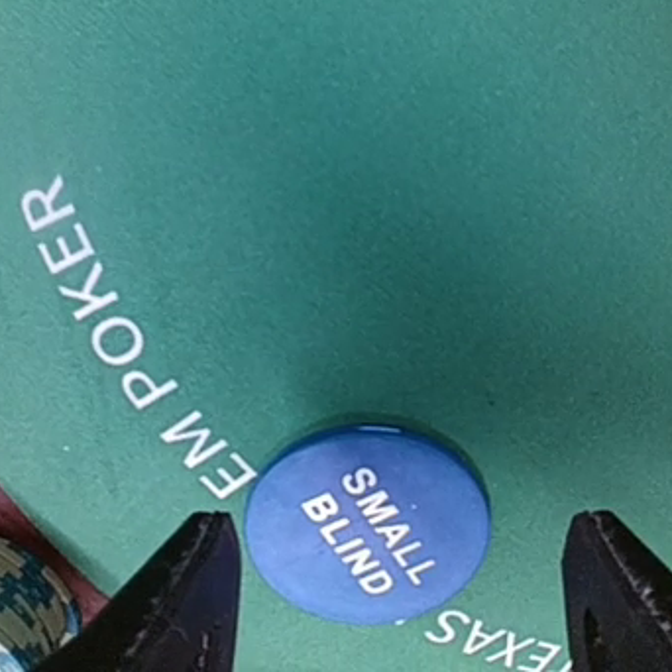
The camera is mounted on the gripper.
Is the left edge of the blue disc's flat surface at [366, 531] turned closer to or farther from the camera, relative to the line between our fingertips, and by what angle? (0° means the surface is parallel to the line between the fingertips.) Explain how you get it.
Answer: Normal (right, down, forward): (-0.01, 0.29, -0.96)
Line between the fingertips: (1.00, -0.01, -0.10)
Result: Closer to the camera by 5 degrees.
